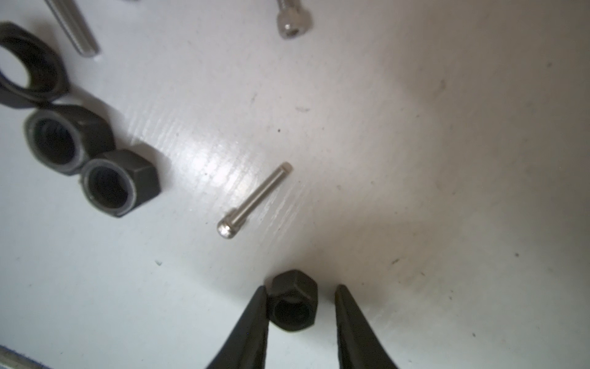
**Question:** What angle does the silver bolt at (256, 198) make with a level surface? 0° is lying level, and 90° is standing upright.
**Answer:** 3°

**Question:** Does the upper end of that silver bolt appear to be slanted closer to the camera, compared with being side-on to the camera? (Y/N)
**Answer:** Y

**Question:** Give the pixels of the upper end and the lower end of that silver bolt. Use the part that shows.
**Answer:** (289, 164) and (220, 235)

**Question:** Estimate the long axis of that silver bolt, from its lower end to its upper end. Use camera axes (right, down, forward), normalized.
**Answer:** [0.72, -0.66, -0.21]

